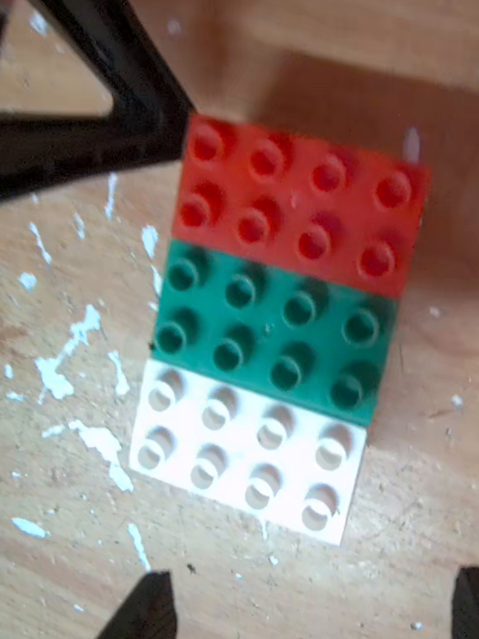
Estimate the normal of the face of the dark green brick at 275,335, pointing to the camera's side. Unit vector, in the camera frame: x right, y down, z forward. x=-0.32, y=0.16, z=-0.93
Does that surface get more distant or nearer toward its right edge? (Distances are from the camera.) Nearer.
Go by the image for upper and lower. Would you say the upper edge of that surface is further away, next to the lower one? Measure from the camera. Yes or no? No.
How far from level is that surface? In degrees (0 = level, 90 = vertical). 1 deg.
